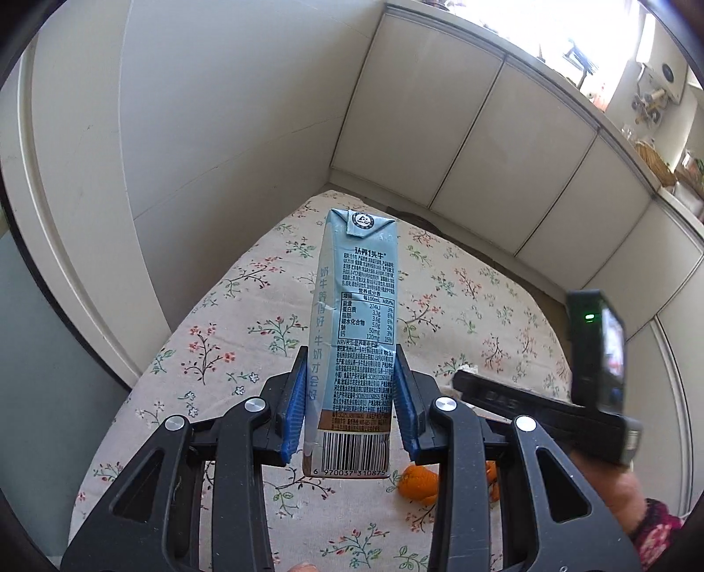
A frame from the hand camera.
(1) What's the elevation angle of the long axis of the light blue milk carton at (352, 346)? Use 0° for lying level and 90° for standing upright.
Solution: 25°
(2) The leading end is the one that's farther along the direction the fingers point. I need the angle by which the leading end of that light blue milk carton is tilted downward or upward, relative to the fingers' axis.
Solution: up by 59°
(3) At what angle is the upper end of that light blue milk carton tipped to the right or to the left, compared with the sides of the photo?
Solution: right by 4°
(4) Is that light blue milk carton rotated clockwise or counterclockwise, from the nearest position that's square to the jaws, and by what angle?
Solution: CW by 4°
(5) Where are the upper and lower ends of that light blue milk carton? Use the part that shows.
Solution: (361, 210) and (343, 479)
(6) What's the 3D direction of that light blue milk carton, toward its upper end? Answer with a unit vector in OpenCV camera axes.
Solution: [0.07, -0.96, 0.28]
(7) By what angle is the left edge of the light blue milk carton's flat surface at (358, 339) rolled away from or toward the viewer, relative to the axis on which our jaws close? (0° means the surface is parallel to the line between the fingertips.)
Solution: toward by 14°
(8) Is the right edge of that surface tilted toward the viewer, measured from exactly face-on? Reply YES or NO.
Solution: NO
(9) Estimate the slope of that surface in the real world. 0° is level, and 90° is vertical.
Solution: 24°
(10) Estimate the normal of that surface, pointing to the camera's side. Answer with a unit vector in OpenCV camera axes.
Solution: [0.25, -0.26, -0.93]
